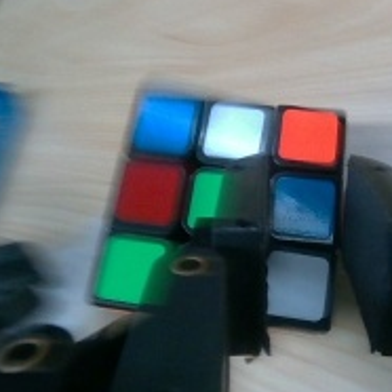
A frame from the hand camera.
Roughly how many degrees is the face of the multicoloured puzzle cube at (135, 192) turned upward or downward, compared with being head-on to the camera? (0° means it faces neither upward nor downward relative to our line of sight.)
21° up
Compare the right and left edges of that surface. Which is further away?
Left
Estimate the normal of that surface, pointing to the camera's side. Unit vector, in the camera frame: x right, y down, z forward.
(-0.35, -0.31, -0.88)
